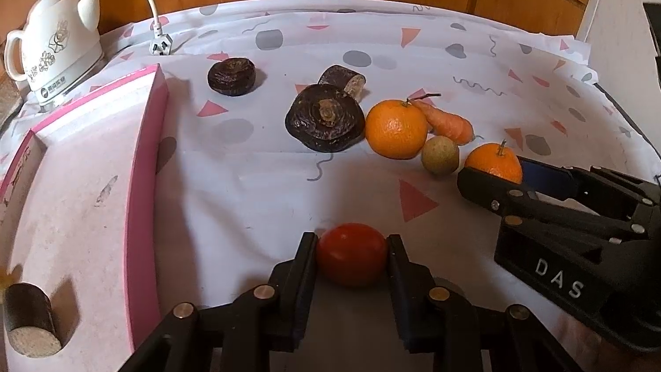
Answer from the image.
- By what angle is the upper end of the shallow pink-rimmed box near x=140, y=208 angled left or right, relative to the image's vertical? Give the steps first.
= Ends: upper x=167, y=69; lower x=150, y=349
Result: right by 3 degrees
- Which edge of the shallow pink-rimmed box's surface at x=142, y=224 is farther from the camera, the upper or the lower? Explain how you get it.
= Normal (right, down, forward): [0.92, -0.24, 0.30]
Result: the upper edge
